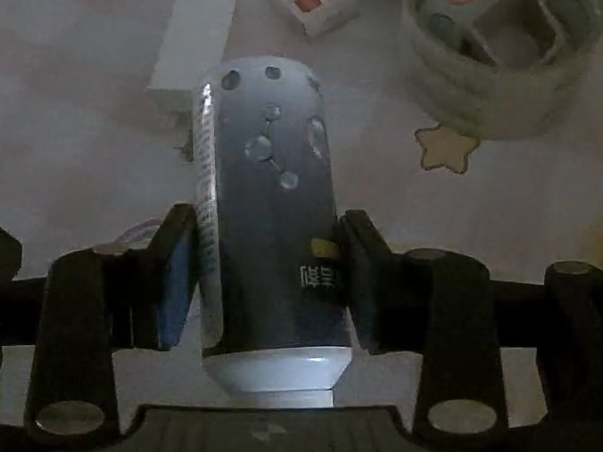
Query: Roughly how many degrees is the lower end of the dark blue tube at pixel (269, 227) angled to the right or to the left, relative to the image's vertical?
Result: to the right by 5°
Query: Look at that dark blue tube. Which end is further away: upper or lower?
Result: the upper end
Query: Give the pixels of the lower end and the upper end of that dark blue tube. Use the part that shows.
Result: (284, 396) and (255, 57)
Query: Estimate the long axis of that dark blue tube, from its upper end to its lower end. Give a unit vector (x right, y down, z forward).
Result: (0.10, 0.95, -0.30)
